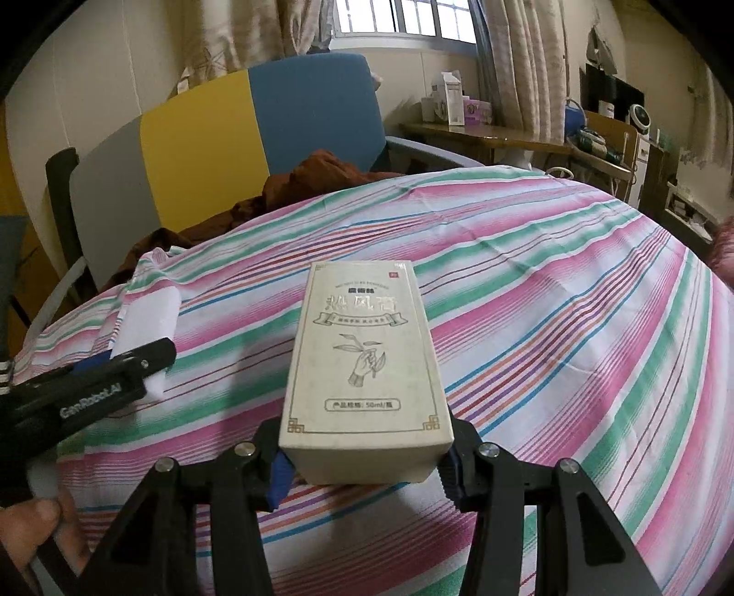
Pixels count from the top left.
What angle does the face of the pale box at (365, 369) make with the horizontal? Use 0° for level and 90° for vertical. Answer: 6 degrees
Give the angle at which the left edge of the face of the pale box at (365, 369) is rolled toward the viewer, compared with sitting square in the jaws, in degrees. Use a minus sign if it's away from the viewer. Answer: 0
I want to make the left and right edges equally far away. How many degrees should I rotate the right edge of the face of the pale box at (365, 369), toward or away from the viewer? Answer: 0 degrees
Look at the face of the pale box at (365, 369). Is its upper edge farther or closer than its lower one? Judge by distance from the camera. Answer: Farther
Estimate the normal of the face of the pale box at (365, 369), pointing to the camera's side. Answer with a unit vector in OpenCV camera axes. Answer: (0.00, -0.75, -0.66)
